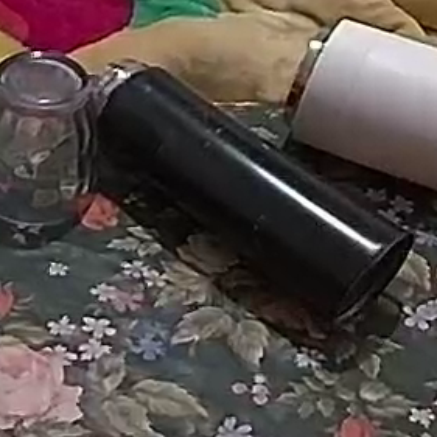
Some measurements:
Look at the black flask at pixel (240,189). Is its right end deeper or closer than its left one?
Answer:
closer
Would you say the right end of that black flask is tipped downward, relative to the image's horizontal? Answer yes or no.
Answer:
yes
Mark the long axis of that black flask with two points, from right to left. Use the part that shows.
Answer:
(384,291) and (99,80)
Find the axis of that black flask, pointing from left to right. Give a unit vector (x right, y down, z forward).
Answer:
[0.70, 0.59, -0.39]
